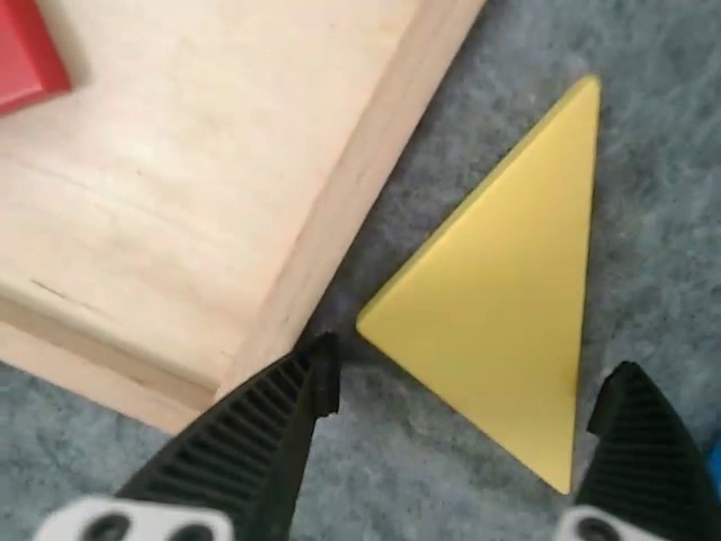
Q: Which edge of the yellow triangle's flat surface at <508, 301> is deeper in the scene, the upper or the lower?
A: lower
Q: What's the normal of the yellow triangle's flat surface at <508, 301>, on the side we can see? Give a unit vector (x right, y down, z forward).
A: x=-0.01, y=0.27, z=-0.96
